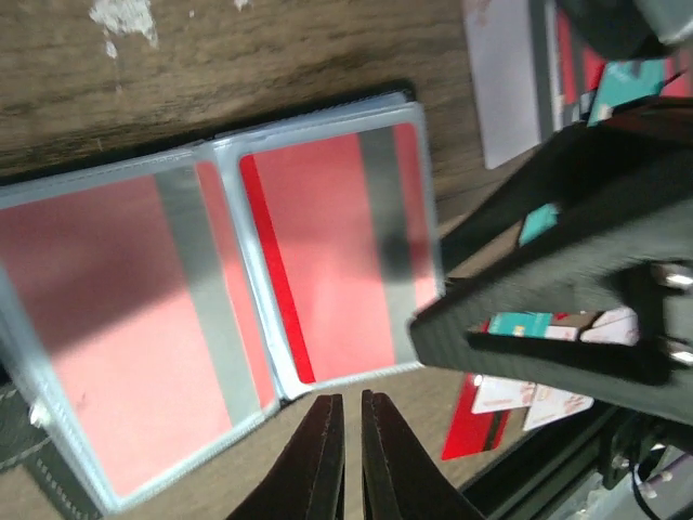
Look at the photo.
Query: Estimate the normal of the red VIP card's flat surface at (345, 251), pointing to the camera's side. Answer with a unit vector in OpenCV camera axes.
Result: [0.14, 0.36, -0.92]
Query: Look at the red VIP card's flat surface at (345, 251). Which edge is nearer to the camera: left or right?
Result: Left.
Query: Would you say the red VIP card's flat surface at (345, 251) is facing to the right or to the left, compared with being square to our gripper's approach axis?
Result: Right.
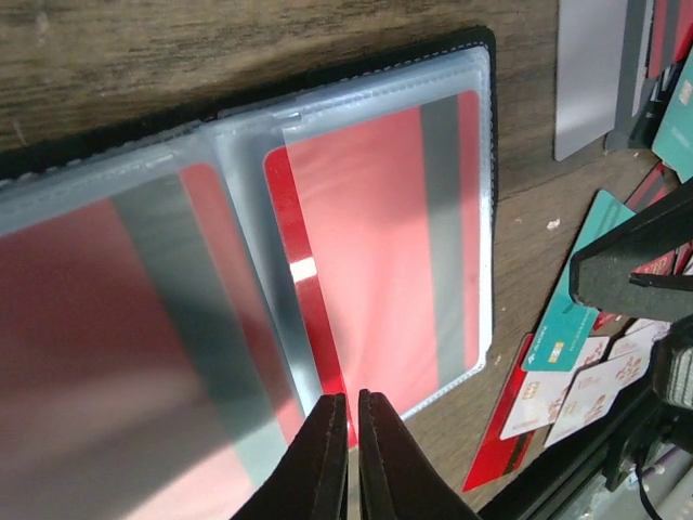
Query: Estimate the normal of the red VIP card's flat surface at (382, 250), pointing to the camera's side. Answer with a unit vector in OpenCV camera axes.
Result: [0.54, 0.34, -0.77]
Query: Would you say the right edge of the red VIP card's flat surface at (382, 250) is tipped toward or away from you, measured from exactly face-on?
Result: Away.
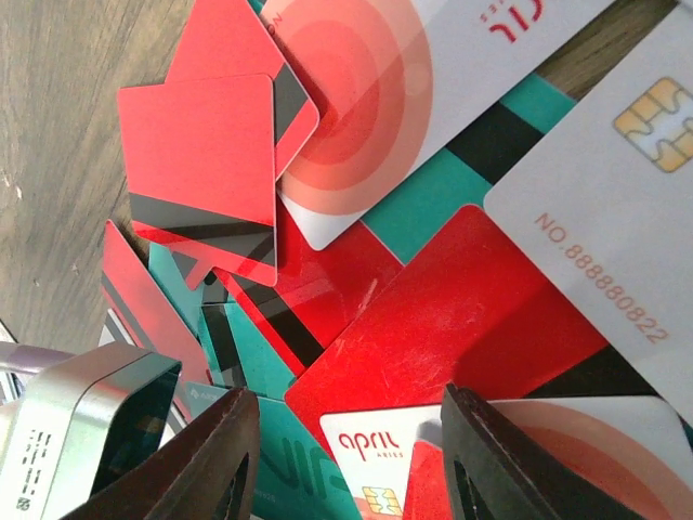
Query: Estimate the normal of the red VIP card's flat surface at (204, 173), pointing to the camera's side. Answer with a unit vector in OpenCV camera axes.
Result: [-0.61, 0.28, -0.74]
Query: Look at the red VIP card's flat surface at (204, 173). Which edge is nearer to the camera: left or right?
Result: Right.
